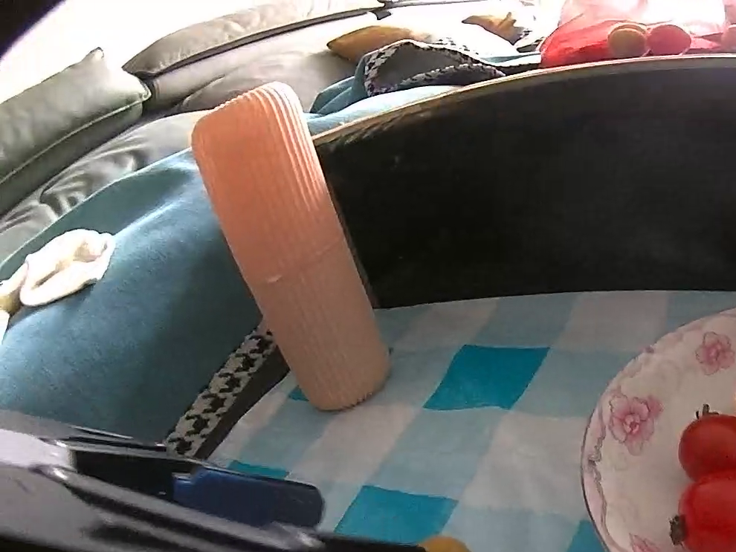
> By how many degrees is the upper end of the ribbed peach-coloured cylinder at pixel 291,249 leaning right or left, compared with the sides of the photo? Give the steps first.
Ends: upper 241,94; lower 355,404
Result: left by 20°
